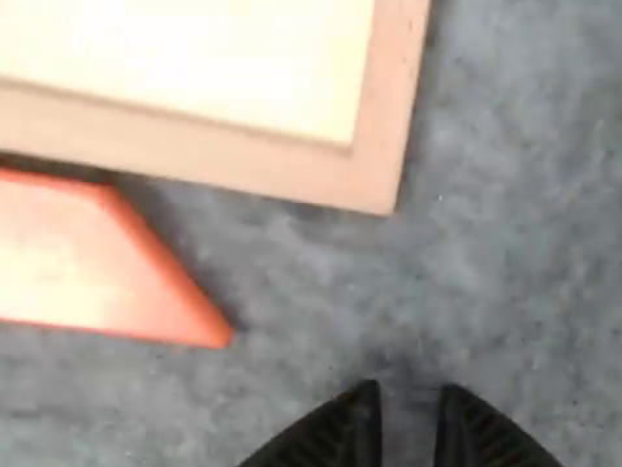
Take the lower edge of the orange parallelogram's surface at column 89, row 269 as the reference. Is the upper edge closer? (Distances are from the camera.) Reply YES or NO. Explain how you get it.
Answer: Normal (right, down, forward): x=-0.06, y=0.09, z=-0.99
Result: YES
